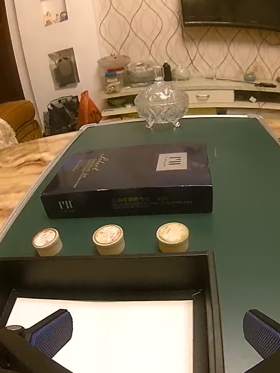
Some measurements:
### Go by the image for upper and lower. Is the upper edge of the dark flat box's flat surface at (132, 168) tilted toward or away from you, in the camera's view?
away

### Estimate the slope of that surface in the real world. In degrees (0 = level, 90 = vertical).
1°

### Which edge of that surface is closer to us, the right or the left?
right

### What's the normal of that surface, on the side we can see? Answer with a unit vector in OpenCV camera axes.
(-0.14, -0.85, -0.52)

